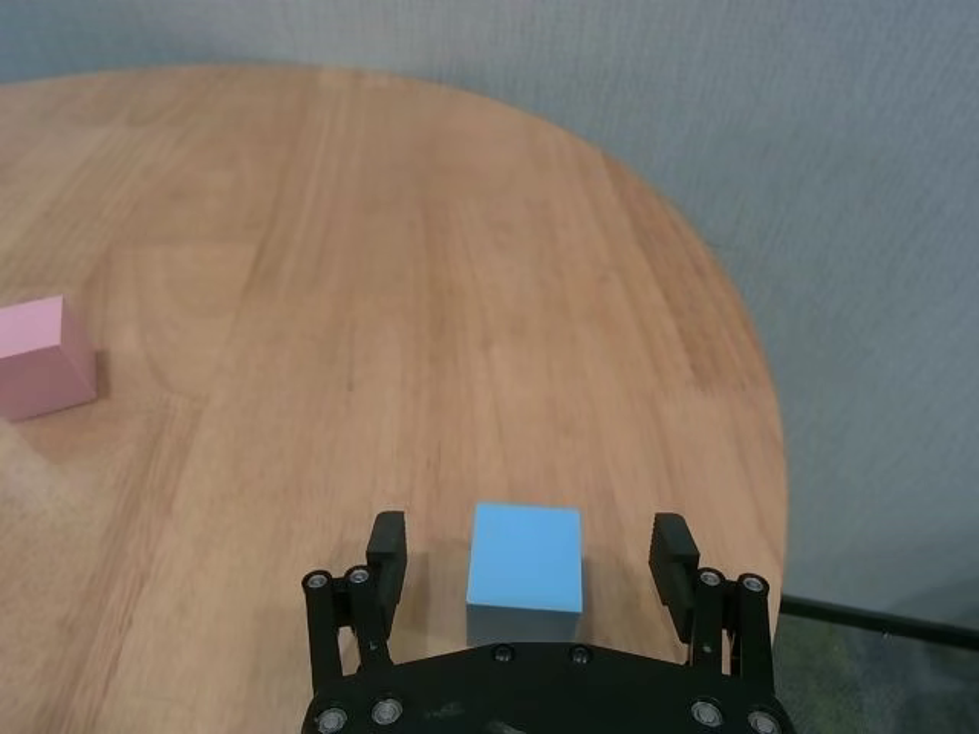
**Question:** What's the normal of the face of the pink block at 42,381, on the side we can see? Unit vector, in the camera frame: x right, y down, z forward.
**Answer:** (0.45, 0.66, -0.60)

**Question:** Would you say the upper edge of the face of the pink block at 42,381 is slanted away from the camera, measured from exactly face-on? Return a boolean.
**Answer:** False

